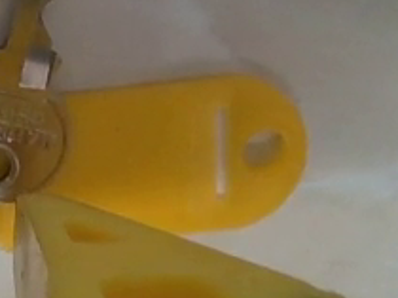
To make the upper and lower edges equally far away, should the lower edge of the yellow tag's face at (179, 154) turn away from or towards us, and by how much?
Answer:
Turn it 29 deg towards us
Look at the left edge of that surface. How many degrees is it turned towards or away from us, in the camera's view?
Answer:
25 deg towards us
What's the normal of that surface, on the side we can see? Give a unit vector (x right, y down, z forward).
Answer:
(0.39, 0.44, -0.81)
